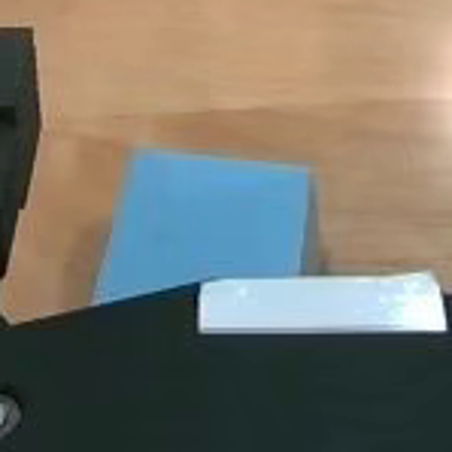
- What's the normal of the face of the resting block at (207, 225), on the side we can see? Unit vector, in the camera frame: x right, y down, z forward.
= (-0.10, -0.49, -0.86)
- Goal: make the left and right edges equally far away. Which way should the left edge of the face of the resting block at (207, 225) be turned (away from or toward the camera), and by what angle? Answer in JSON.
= {"turn": "toward", "degrees": 8}
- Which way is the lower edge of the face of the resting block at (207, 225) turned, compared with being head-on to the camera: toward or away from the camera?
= Toward
